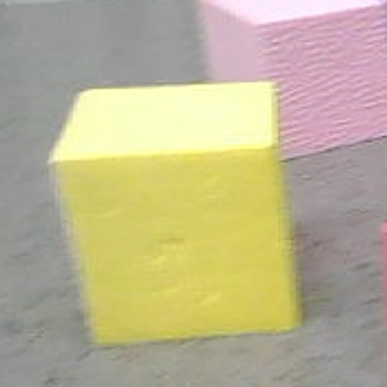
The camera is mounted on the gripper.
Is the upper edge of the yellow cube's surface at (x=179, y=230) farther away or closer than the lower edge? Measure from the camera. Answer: Closer
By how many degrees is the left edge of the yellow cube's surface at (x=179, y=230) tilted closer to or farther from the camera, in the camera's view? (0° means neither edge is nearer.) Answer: 5° farther
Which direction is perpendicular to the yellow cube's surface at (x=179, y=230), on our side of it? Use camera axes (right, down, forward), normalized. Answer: x=-0.07, y=0.41, z=-0.91
